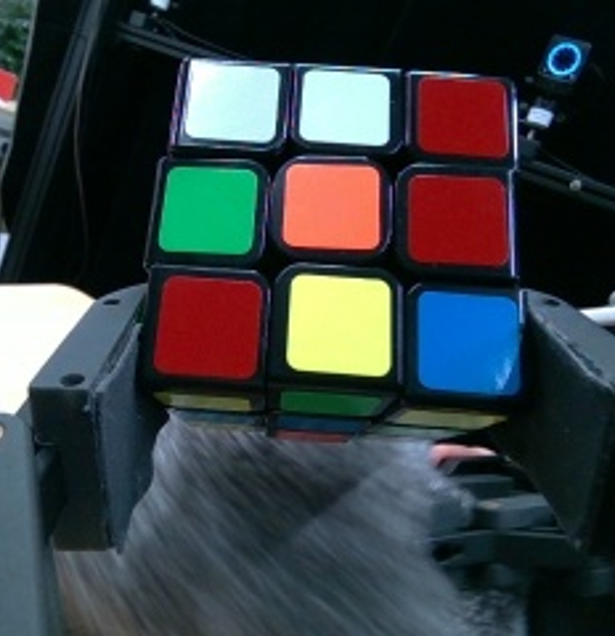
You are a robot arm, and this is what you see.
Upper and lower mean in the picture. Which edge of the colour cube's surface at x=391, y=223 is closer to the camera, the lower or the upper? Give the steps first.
Normal (right, down, forward): (0.06, -0.31, -0.95)
Result: The lower edge.
